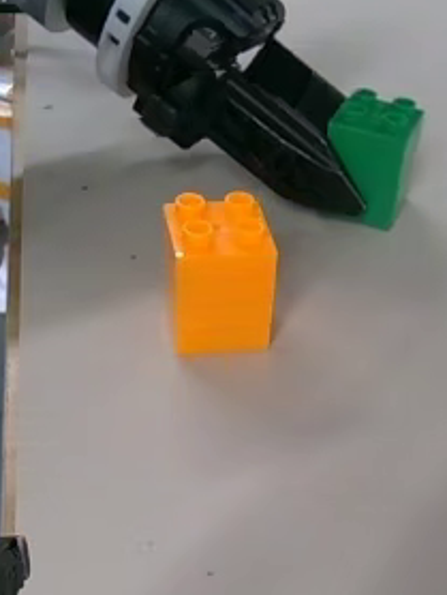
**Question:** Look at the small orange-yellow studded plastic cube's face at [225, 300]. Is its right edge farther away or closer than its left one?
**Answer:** farther away

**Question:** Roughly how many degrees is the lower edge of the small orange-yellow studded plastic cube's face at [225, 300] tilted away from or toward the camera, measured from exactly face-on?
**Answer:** 33° away

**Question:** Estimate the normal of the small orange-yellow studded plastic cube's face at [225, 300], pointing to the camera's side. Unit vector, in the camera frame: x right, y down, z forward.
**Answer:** (0.12, 0.54, -0.83)

